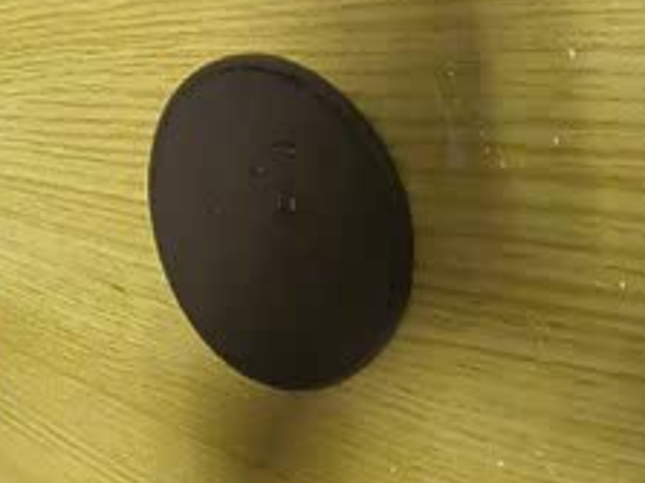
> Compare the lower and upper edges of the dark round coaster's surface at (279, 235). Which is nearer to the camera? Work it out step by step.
Normal (right, down, forward): (-0.59, 0.24, -0.77)
Result: Upper
